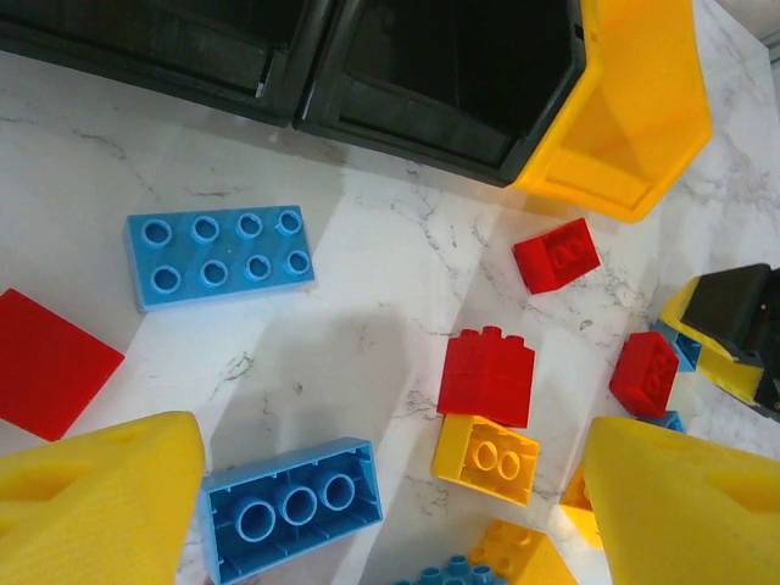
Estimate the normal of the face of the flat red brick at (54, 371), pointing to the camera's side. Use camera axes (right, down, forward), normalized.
x=0.54, y=-0.16, z=-0.83

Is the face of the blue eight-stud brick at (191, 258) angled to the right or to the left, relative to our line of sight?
Right.

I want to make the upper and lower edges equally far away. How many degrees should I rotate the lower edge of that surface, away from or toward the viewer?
Turn it away from the viewer by 13°.

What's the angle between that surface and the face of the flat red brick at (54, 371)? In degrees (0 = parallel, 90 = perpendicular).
1°.

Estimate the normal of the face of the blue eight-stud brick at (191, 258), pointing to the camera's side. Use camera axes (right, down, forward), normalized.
x=0.54, y=-0.17, z=-0.82

